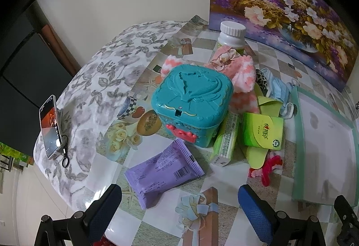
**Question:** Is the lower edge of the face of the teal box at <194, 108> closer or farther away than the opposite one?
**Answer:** Closer

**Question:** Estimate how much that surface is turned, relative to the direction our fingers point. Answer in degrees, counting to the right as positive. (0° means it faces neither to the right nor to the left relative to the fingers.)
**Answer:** -10

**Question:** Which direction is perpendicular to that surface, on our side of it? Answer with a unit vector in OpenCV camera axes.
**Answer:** [-0.13, -0.41, -0.90]

